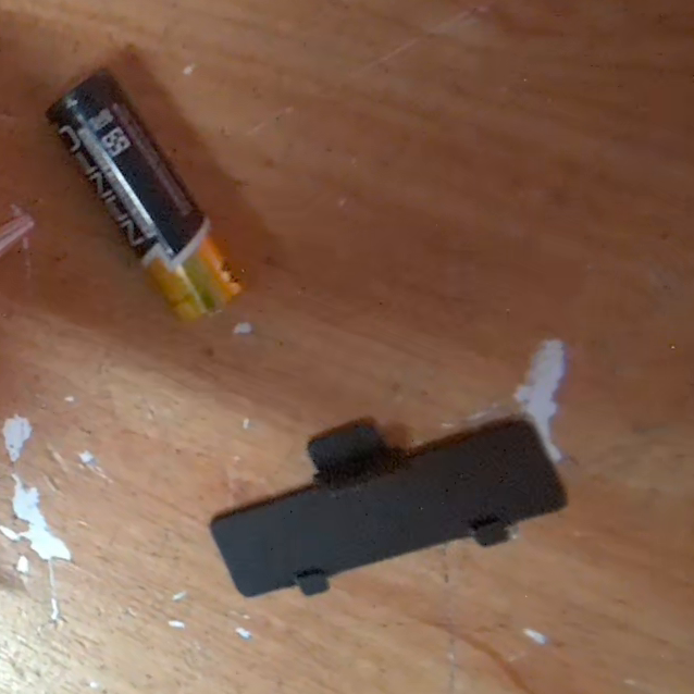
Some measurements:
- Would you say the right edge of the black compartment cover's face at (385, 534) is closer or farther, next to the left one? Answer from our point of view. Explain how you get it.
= Normal (right, down, forward): [0.32, 0.17, -0.93]
Result: farther
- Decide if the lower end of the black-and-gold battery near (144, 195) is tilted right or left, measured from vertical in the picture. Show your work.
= Ends: lower (214, 312); upper (76, 83)
Result: right
